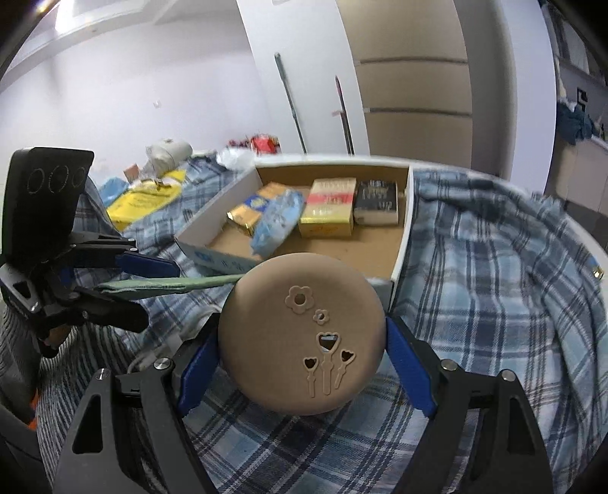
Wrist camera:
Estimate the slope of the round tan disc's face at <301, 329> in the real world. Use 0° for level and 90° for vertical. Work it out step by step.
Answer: Normal (right, down, forward): (0.07, -0.19, -0.98)
Up: (-0.23, -0.74, -0.63)
Result: 42°
